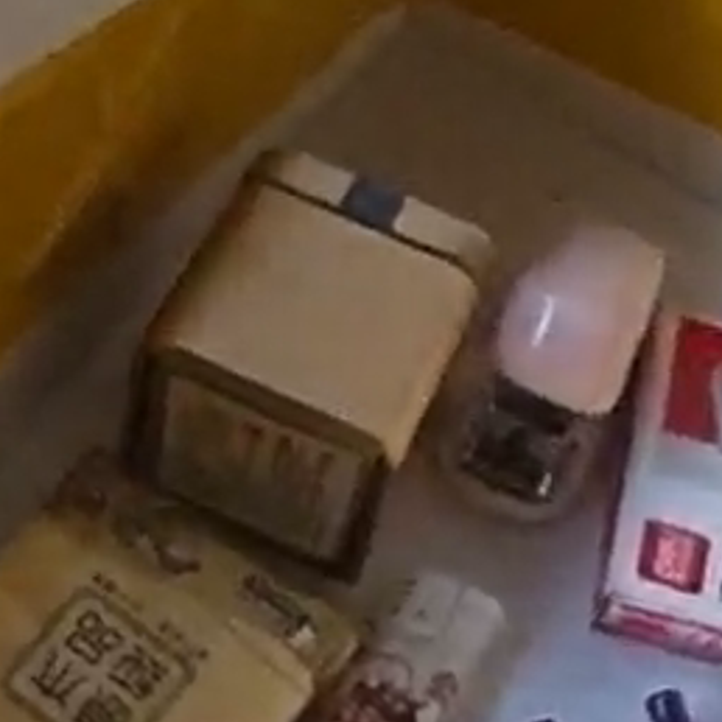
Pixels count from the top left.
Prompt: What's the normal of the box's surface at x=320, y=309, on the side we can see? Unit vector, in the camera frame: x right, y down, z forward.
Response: [0.19, -0.56, -0.81]

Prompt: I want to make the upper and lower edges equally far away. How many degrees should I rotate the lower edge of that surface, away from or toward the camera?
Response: Turn it away from the camera by 36 degrees

